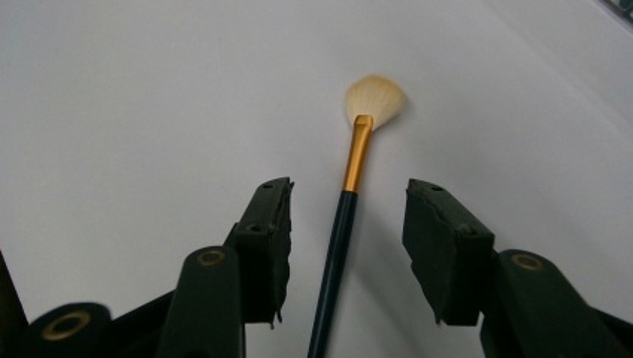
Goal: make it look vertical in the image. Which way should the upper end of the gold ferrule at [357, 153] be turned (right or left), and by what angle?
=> Turn it left by 12 degrees.
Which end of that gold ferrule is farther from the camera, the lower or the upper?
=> Upper.
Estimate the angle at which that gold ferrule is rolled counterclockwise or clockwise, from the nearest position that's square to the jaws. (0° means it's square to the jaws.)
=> Clockwise by 15 degrees.
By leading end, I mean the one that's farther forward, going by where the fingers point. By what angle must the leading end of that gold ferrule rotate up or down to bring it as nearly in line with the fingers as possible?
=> Turn it down by 59 degrees.
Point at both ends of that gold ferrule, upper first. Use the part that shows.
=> [365, 115] and [349, 191]
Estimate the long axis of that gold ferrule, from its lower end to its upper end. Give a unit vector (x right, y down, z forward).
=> (0.23, -0.95, 0.23)
